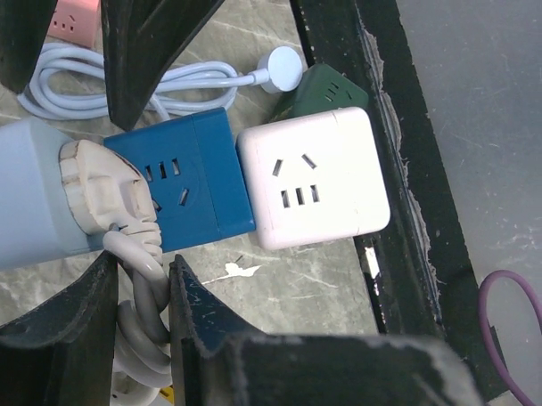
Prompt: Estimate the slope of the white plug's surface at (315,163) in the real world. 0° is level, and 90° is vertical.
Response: 18 degrees

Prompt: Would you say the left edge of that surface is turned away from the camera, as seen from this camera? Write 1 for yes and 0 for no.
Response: 0

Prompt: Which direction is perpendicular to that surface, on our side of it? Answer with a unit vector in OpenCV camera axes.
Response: (0.18, -0.05, -0.98)

